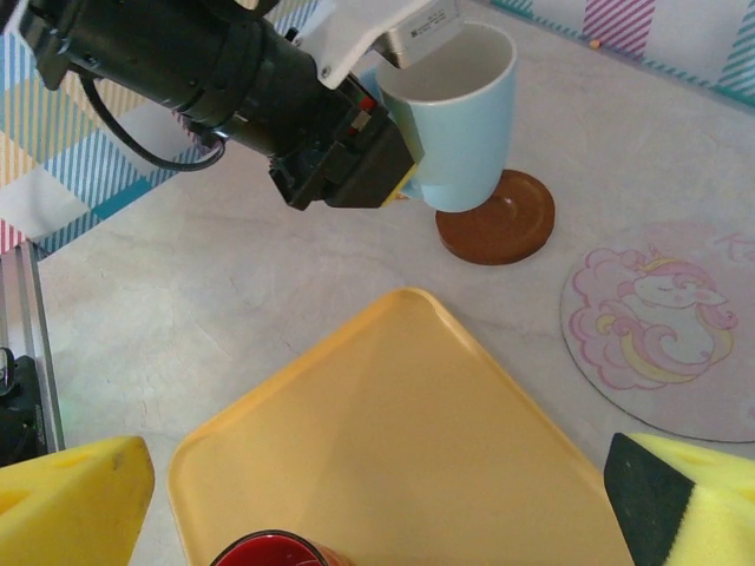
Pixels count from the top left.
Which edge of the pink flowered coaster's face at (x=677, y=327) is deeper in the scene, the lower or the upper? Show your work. Normal (right, down, forward): (-0.25, -0.54, -0.80)
Result: Upper.
